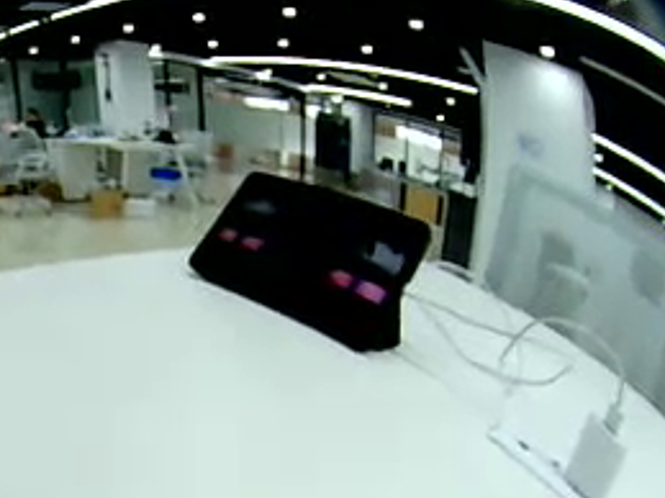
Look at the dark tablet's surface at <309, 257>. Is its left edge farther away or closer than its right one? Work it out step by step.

Normal (right, down, forward): [-0.32, -0.55, -0.77]
Result: farther away

